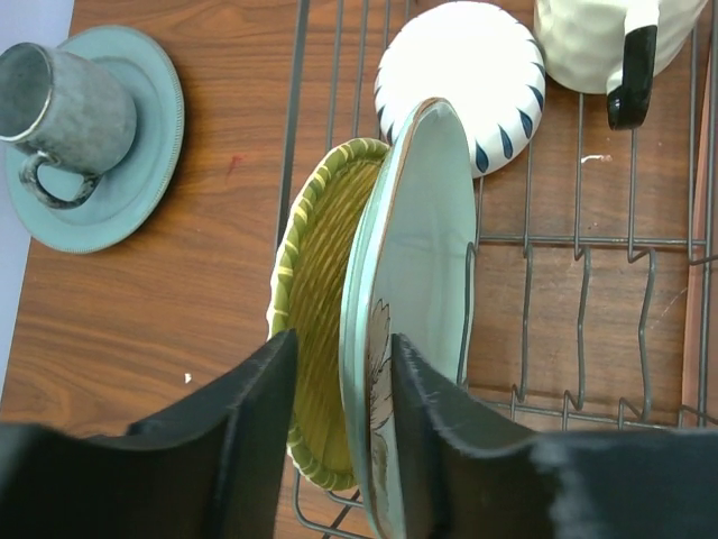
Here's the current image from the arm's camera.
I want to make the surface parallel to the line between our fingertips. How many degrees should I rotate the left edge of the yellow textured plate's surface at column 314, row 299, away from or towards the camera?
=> Turn it 63° away from the camera.
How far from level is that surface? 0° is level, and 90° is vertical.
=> 82°.
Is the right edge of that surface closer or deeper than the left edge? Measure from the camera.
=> Deeper.
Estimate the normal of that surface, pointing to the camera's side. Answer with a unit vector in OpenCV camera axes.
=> (0.89, 0.04, -0.45)
